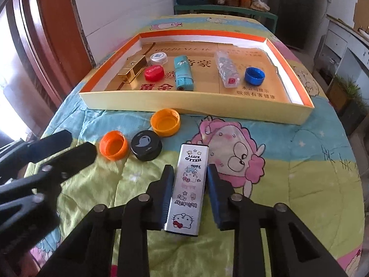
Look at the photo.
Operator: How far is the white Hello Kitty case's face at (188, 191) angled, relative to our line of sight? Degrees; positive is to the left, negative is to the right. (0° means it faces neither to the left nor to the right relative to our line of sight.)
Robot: 3
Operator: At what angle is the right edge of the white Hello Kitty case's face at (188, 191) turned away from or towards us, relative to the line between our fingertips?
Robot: 2 deg towards us
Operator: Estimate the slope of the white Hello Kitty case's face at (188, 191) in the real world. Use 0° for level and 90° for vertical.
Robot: 4 deg
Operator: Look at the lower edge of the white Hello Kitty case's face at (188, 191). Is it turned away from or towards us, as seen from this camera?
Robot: towards us
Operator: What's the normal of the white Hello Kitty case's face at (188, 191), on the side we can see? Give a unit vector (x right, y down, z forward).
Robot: x=-0.07, y=-0.49, z=-0.87
